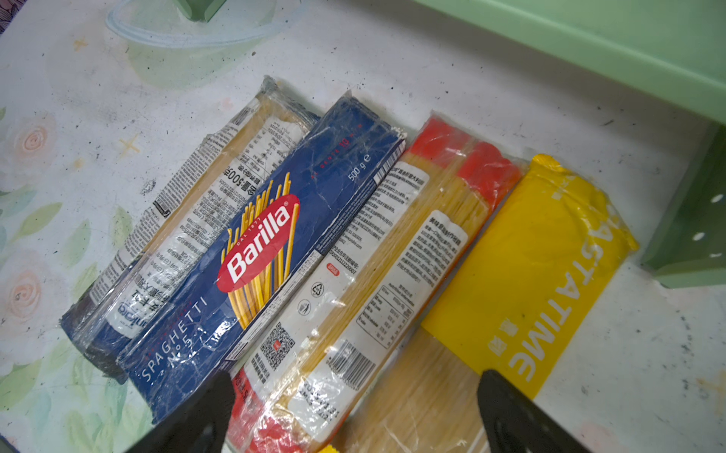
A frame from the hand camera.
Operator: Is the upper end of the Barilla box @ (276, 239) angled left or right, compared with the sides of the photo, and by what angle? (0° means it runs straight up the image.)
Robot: 39° right
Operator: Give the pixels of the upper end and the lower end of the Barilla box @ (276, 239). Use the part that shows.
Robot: (382, 108) and (138, 412)
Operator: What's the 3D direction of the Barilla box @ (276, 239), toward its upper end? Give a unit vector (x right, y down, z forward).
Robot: x=0.63, y=-0.76, z=0.14
